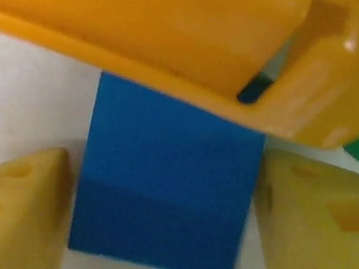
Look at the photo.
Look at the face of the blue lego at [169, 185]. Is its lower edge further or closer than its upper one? further
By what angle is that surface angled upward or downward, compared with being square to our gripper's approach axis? upward by 25 degrees
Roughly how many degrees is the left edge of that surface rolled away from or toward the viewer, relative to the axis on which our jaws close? away from the viewer by 3 degrees
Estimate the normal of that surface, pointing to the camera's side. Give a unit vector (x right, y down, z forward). x=-0.01, y=0.30, z=-0.95
